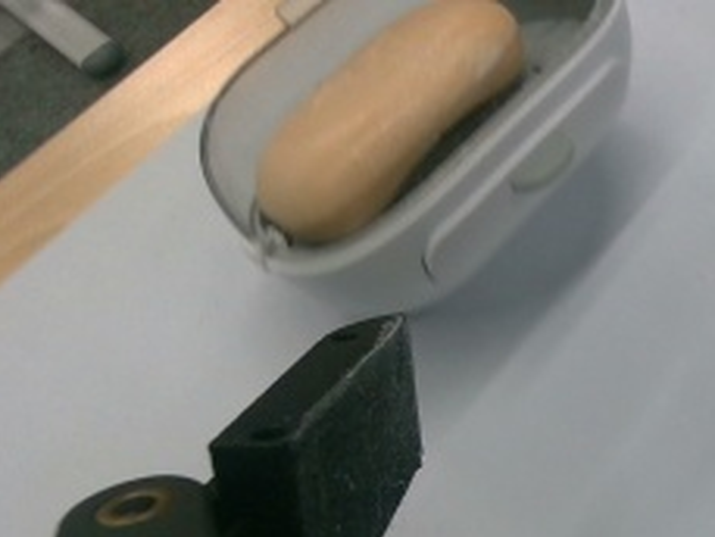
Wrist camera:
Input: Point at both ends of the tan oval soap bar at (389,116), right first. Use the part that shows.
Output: (509,13) and (269,219)
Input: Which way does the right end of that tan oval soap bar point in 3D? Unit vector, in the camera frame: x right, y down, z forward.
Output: x=0.72, y=-0.69, z=0.04
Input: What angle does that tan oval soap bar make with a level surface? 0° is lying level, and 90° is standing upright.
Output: 3°.
